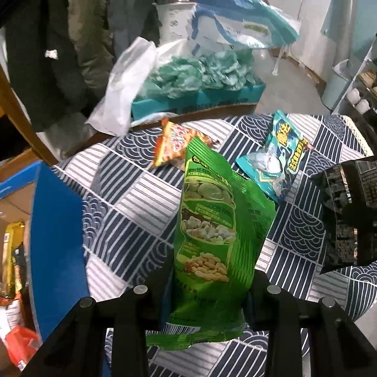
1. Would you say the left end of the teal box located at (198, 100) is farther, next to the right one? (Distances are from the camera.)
Nope
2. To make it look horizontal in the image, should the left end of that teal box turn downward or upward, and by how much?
Turn it 7° up
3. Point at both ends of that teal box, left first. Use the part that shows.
(131, 113) and (266, 96)
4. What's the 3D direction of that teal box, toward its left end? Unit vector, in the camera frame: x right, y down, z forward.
[-0.94, 0.28, -0.20]
